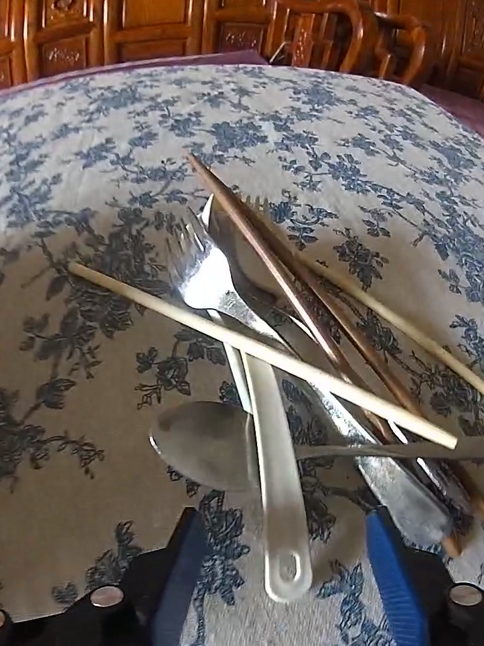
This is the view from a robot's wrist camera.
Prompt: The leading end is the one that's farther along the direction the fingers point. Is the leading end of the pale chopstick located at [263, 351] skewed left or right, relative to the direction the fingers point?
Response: left

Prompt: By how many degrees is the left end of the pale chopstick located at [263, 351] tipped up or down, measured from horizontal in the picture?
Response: up by 25 degrees

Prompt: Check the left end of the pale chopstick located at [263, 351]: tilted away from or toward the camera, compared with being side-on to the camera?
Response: away

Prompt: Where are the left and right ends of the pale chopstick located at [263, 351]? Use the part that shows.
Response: [67, 267] and [456, 445]

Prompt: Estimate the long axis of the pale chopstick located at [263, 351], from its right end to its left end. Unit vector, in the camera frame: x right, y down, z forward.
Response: x=-0.78, y=-0.33, z=0.53

